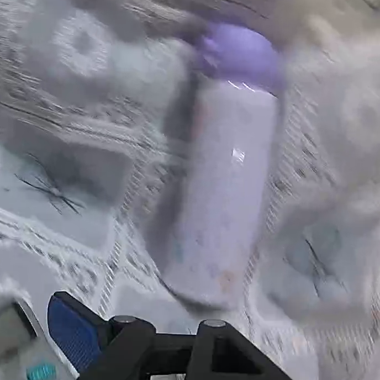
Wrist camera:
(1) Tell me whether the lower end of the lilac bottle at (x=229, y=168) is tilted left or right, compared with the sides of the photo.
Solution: left
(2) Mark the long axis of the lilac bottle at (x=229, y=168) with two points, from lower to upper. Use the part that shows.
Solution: (x=193, y=306) and (x=245, y=27)
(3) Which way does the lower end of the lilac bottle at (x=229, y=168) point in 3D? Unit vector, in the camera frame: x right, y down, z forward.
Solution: (-0.22, 0.97, 0.07)
